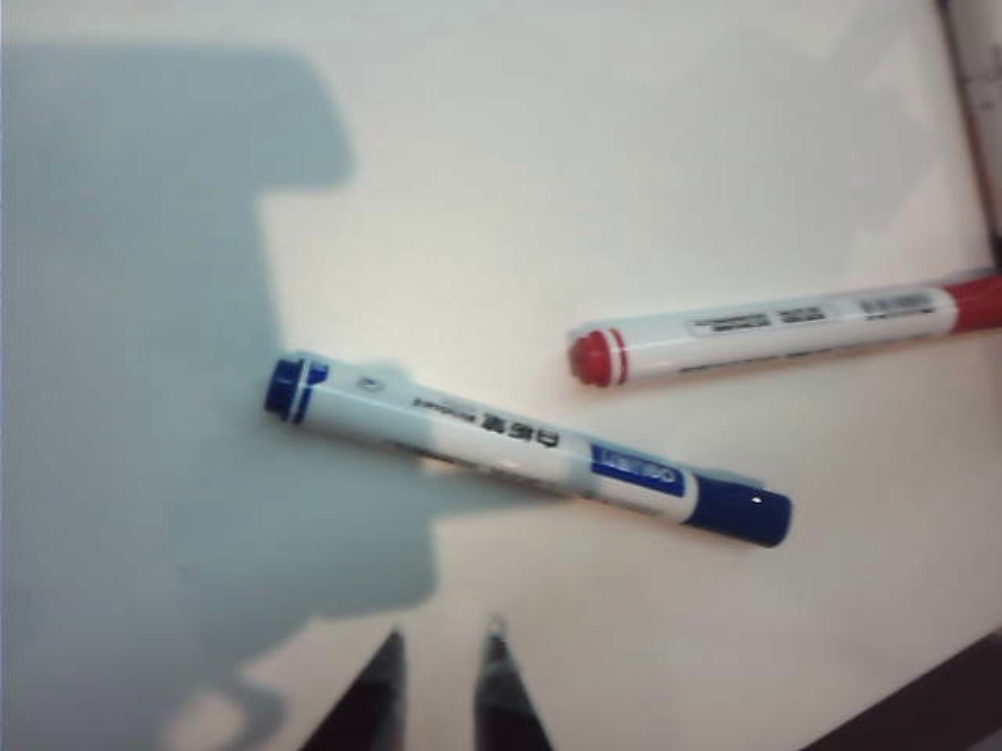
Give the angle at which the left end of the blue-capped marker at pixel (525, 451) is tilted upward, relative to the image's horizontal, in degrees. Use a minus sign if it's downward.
16

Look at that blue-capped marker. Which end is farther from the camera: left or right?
Right

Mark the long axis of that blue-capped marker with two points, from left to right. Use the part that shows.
(271, 379) and (788, 527)

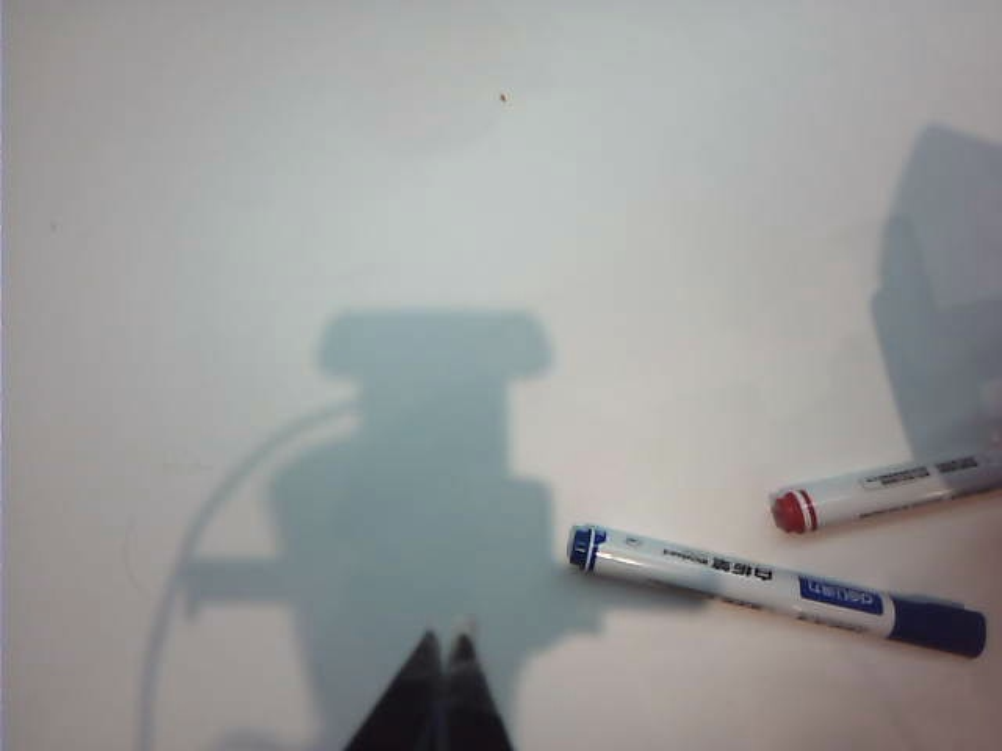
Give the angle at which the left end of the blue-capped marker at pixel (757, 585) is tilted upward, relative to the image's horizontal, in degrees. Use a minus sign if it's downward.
13

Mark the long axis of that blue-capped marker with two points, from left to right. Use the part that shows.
(568, 542) and (985, 637)

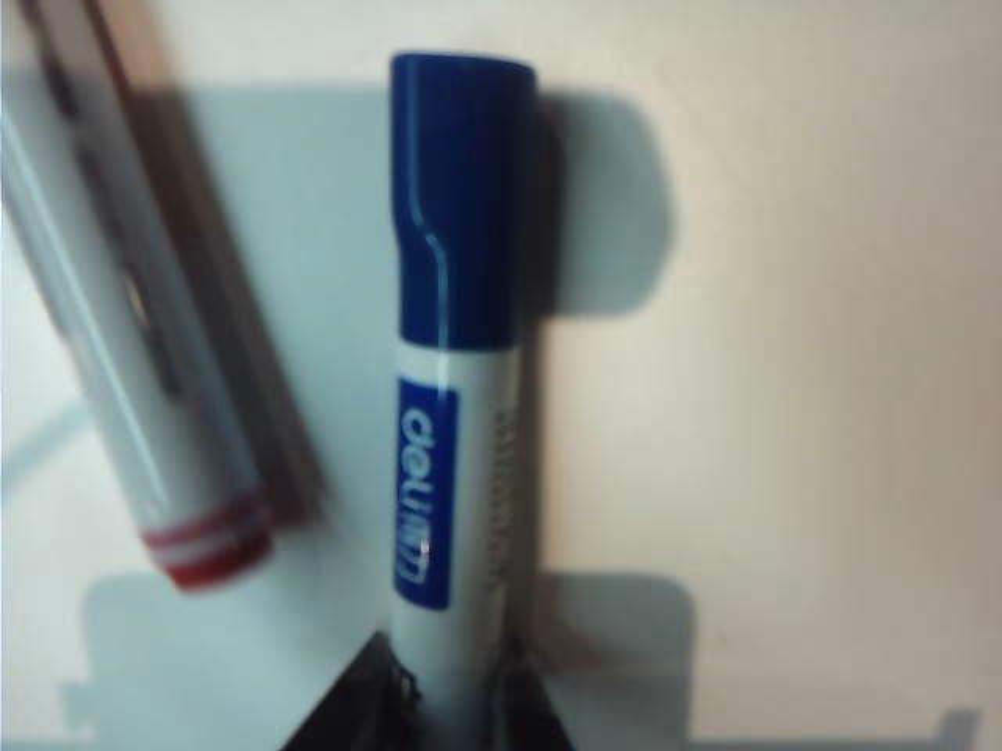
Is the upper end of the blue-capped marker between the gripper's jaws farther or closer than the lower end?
Closer

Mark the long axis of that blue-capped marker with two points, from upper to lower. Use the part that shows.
(469, 56) and (436, 750)

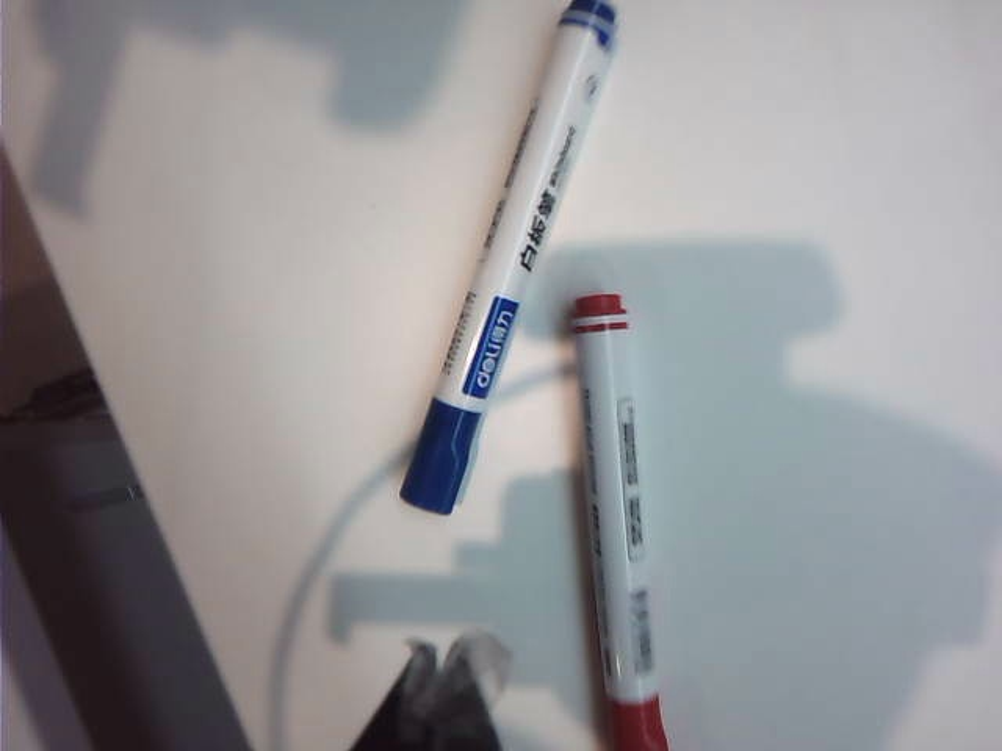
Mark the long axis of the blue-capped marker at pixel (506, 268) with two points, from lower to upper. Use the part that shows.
(421, 508) and (600, 0)

